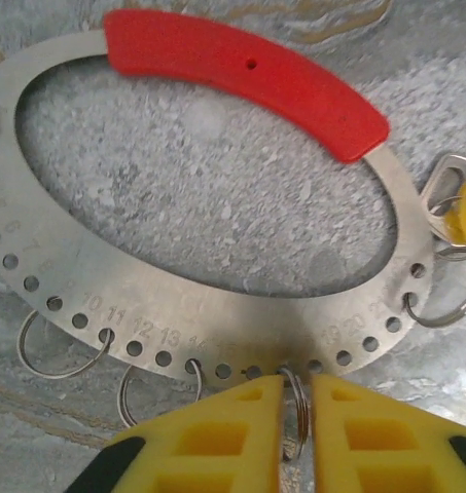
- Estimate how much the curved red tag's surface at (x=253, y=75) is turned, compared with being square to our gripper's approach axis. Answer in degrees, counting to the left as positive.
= -1
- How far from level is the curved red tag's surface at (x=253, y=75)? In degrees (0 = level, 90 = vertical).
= 1°
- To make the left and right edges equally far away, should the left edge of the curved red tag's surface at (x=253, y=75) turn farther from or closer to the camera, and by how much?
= Turn it closer to the camera by 5°
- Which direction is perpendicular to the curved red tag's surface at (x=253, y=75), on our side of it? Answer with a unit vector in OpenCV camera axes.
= [-0.13, 0.01, -0.99]
